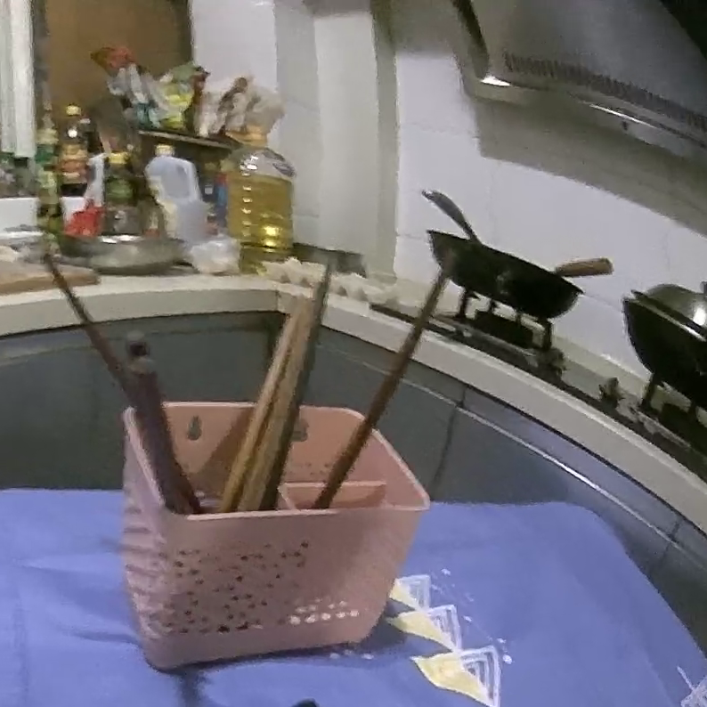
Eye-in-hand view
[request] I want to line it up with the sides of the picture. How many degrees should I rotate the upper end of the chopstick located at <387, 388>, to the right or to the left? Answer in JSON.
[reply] {"turn": "left", "degrees": 28}
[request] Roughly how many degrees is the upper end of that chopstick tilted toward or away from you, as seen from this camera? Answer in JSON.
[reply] {"direction": "toward", "degrees": 4}
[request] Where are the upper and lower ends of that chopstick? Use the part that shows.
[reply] <449, 263> and <316, 510>
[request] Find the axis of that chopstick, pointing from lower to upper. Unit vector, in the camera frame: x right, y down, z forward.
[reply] x=0.49, y=-0.87, z=-0.05
